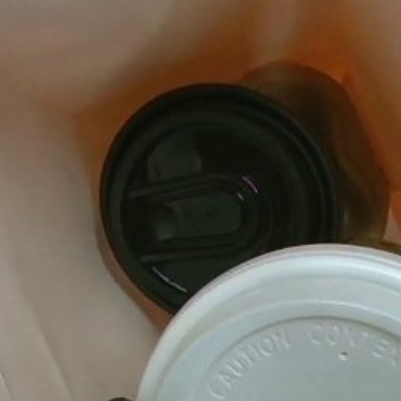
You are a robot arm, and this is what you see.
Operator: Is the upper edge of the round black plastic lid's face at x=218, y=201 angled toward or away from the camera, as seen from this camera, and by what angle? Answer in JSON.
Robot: {"direction": "toward", "degrees": 2}
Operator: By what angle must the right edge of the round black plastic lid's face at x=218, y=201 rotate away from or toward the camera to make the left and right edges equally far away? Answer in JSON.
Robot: {"turn": "away", "degrees": 12}
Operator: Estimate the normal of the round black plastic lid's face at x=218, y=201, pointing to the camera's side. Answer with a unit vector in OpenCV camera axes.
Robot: [-0.23, 0.03, -0.97]
